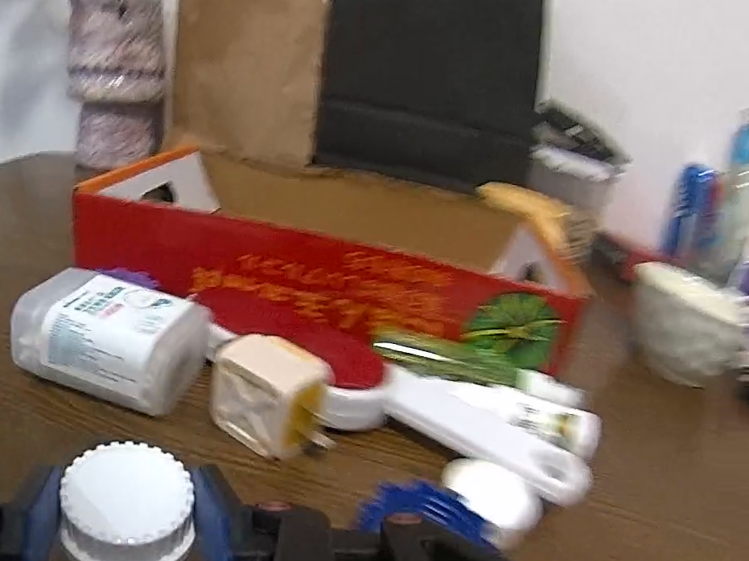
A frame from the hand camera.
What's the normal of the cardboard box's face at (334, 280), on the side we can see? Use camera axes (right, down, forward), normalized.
(-0.06, 0.35, -0.94)
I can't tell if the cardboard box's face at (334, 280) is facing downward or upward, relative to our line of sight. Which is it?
down
